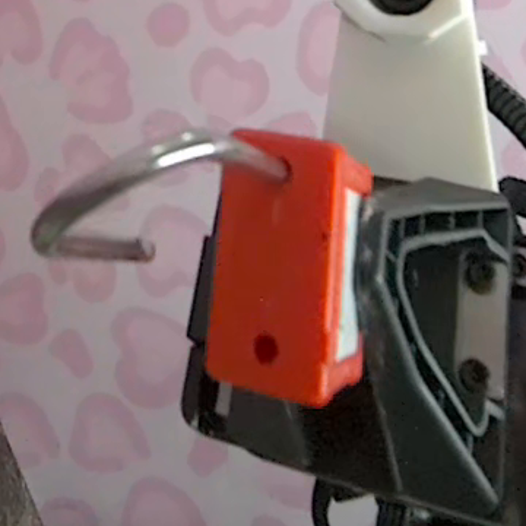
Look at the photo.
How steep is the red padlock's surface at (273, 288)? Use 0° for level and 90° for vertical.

88°

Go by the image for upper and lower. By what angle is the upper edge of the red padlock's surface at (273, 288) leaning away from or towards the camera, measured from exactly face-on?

towards by 5°

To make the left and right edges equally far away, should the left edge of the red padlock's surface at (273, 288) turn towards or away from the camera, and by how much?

turn it towards the camera by 11°

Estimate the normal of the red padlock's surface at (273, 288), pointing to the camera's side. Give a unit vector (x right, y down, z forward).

(-0.19, 0.06, -0.98)

